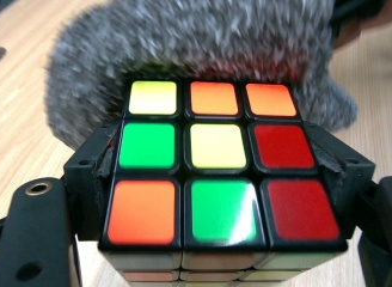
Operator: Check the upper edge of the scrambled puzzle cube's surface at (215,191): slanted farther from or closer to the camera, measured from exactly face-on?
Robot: Farther from the camera.
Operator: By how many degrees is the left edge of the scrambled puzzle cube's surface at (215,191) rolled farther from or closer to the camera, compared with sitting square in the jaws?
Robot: Closer to the camera by 2°.
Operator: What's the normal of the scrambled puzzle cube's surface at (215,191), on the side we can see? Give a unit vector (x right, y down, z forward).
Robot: x=0.06, y=-0.63, z=-0.78
